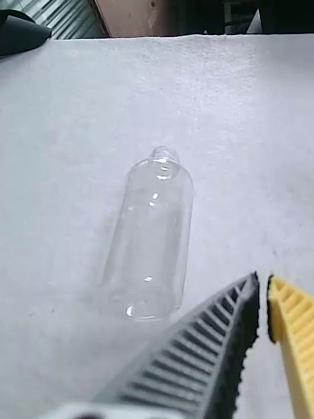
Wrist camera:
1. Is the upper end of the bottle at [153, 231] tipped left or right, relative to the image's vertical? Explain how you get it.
Ends: upper [169, 148]; lower [136, 319]
Result: right
